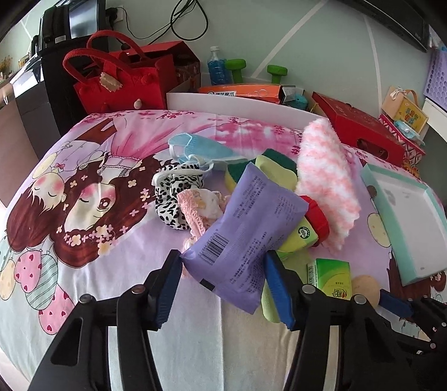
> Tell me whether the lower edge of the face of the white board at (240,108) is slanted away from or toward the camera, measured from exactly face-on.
away
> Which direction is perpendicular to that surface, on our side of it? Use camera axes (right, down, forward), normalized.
x=-0.18, y=0.58, z=-0.79
